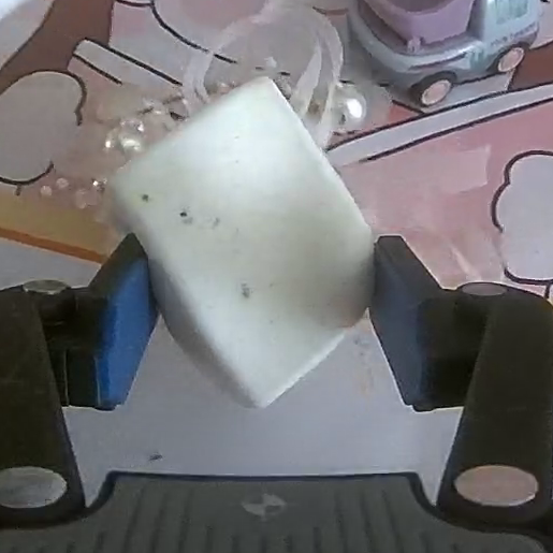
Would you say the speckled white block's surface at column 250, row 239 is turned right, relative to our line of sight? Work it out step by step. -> Normal (right, down, forward): x=0.25, y=-0.09, z=-0.96
Result: Yes.
